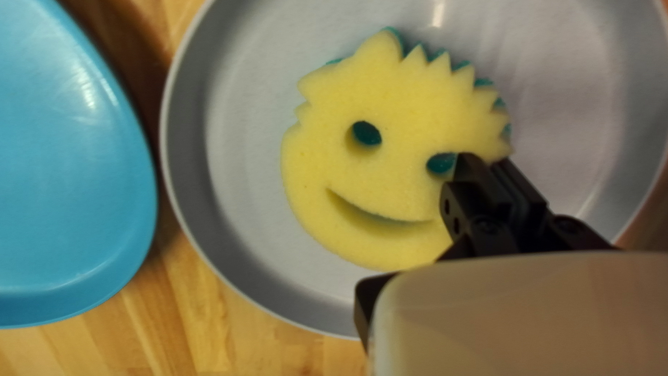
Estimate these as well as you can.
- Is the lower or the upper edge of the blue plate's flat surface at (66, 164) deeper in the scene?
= The lower edge.
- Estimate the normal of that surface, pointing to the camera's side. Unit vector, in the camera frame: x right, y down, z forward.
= [0.03, 0.52, -0.85]
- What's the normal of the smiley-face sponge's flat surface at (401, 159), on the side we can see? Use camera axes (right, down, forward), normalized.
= [-0.20, 0.36, -0.91]
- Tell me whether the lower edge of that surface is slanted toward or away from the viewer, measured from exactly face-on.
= Away from the viewer.
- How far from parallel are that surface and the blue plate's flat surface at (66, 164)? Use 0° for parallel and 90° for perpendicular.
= 16 degrees.
